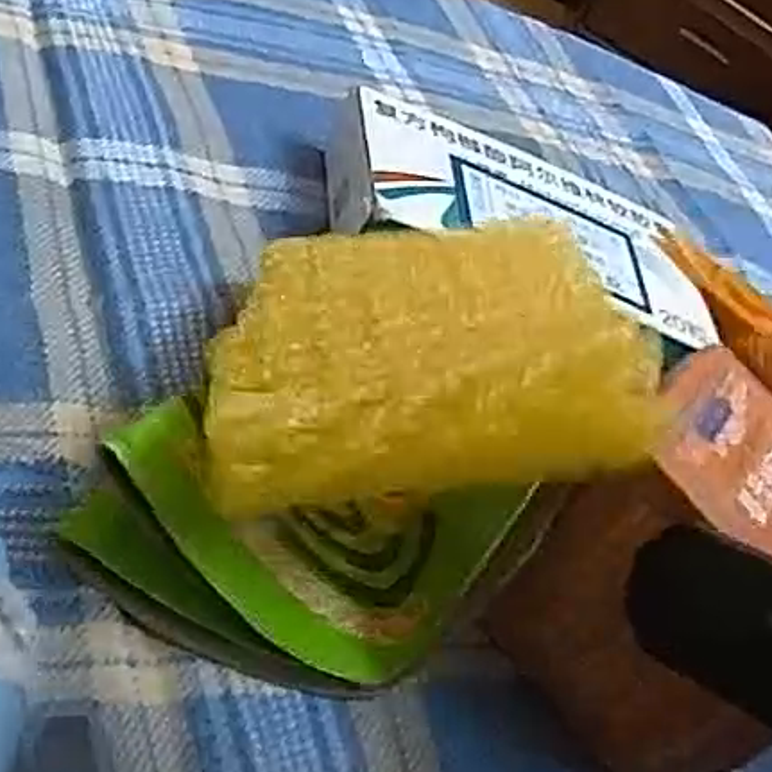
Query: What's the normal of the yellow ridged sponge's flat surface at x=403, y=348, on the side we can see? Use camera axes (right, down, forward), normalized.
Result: (-0.01, -0.88, -0.48)
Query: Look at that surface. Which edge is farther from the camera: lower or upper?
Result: Upper.
